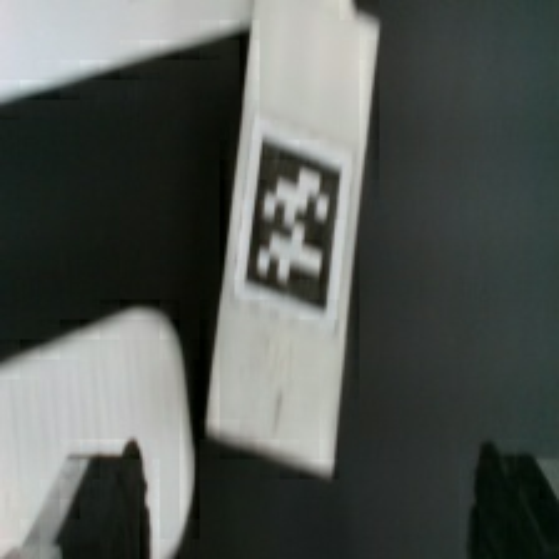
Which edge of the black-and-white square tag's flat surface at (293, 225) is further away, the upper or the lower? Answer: the upper edge
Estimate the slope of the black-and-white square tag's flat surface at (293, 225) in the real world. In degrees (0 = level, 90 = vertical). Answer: 4°
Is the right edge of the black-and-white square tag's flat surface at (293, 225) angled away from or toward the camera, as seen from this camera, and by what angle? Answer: away from the camera by 5°
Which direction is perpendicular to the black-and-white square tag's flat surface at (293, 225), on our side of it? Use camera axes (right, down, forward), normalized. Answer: [0.06, -0.13, -0.99]
